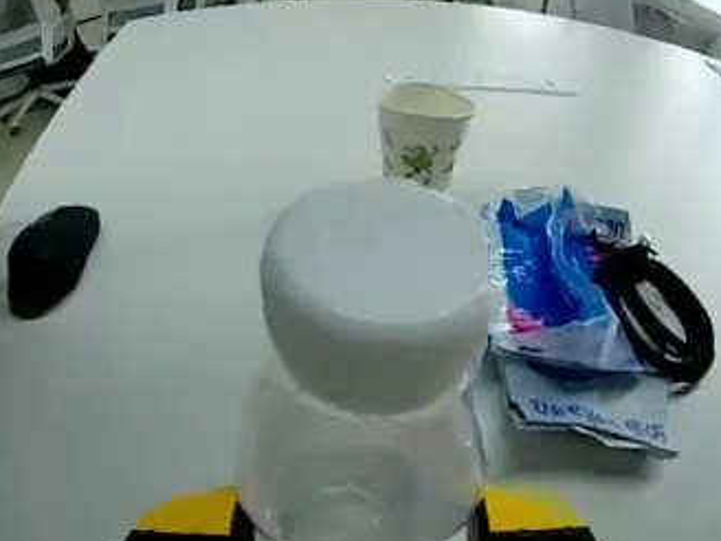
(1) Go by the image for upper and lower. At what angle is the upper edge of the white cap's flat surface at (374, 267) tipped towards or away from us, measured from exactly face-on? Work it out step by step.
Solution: Normal (right, down, forward): (0.03, -0.67, -0.74)
Result: away by 43°
